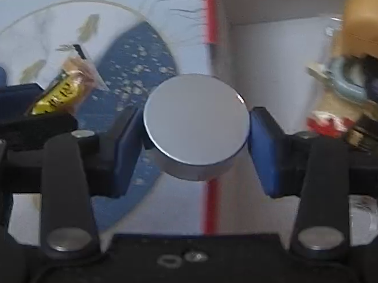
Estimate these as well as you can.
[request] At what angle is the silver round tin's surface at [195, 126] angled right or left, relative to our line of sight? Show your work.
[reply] Normal (right, down, forward): [0.04, -0.37, -0.93]
Result: Right by 3 degrees
